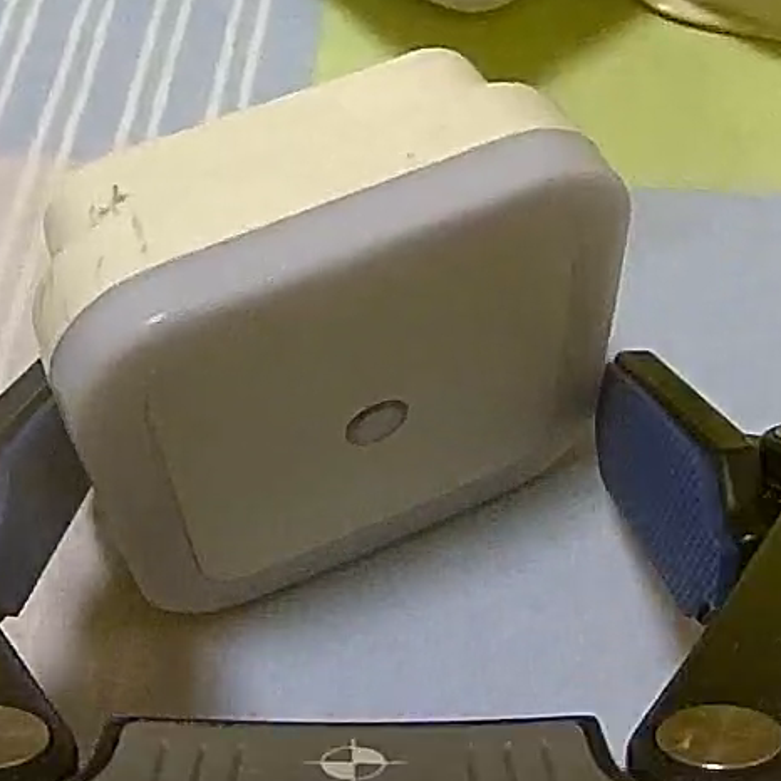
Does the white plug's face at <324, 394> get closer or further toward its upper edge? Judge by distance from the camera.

Closer.

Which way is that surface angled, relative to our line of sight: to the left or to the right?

To the right.

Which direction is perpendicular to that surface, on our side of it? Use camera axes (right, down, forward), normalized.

x=0.41, y=0.70, z=-0.58

